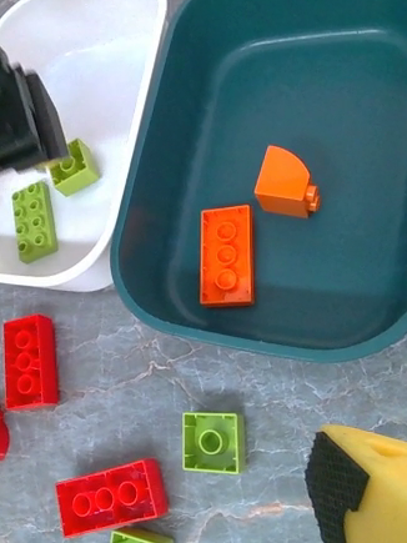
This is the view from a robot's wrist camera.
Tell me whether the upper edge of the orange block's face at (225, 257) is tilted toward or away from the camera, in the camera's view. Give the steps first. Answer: Normal (right, down, forward): (-0.27, -0.27, -0.92)
Result: Away from the camera.
